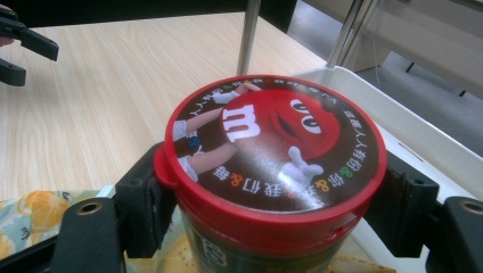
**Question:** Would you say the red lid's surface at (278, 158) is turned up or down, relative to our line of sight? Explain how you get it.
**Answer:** Normal (right, down, forward): [0.05, -0.71, -0.70]
Result: up

